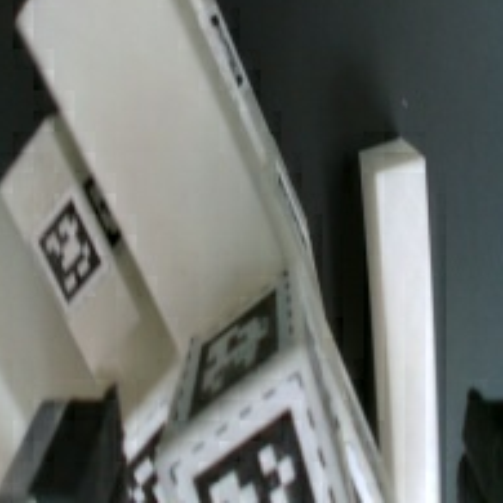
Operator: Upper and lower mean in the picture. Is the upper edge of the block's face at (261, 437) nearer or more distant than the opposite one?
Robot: nearer
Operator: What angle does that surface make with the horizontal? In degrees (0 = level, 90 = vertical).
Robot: 3 deg
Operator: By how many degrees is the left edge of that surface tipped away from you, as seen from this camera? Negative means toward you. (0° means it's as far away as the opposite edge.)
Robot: 4
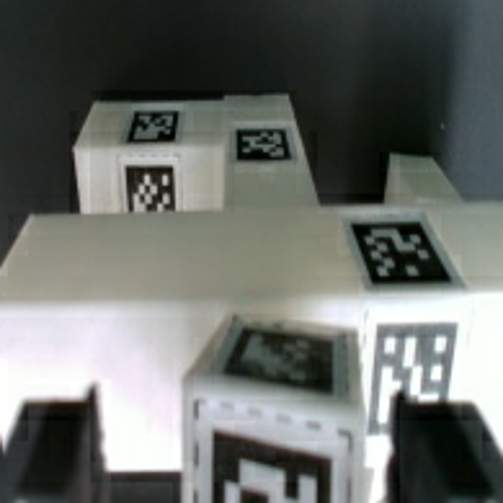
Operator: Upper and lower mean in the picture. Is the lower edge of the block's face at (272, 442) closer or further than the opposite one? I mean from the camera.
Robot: further
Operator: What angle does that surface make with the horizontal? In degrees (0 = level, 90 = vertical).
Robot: 17 deg
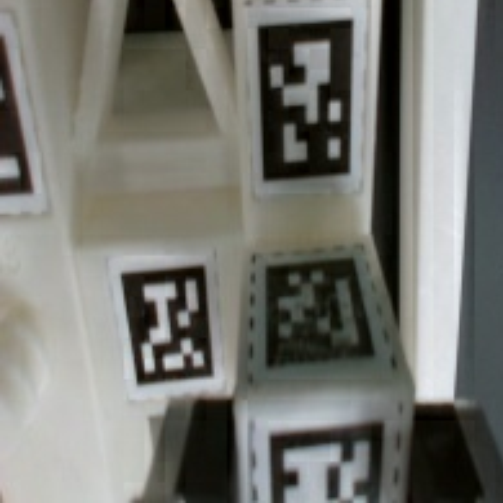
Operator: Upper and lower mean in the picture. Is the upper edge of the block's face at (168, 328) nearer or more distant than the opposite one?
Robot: nearer
